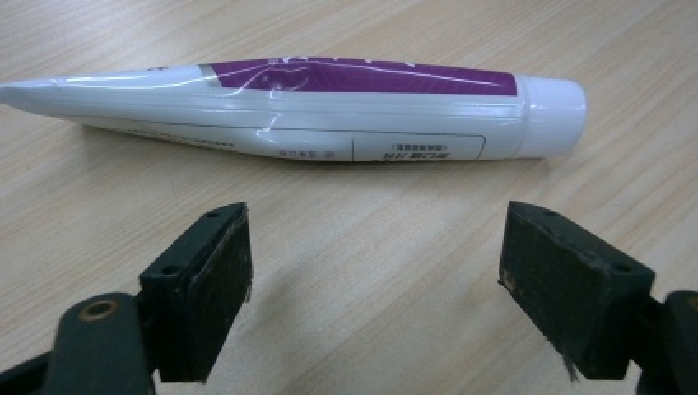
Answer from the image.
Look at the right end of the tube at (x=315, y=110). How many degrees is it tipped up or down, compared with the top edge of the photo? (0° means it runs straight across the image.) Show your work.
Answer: Ends: right (x=585, y=122); left (x=0, y=97)
Result: Down by 2°
